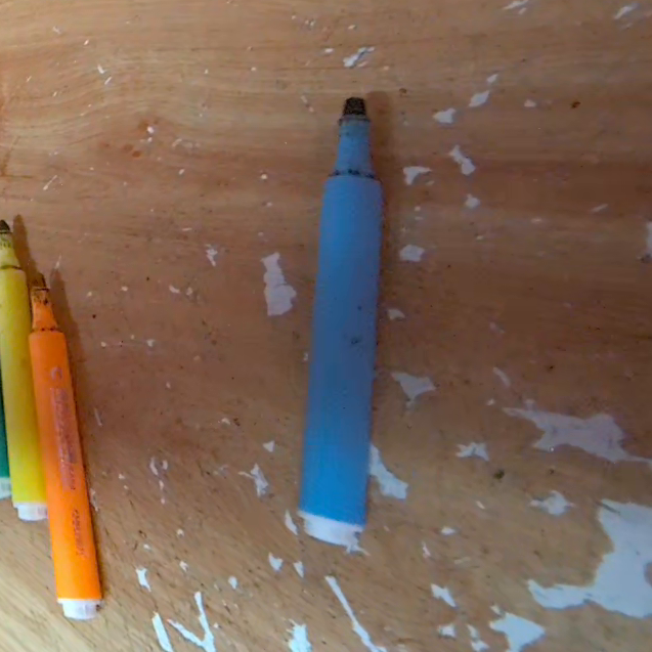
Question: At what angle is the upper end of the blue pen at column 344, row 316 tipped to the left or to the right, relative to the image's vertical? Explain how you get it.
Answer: Ends: upper column 357, row 97; lower column 331, row 543
Result: To the right by 3°.

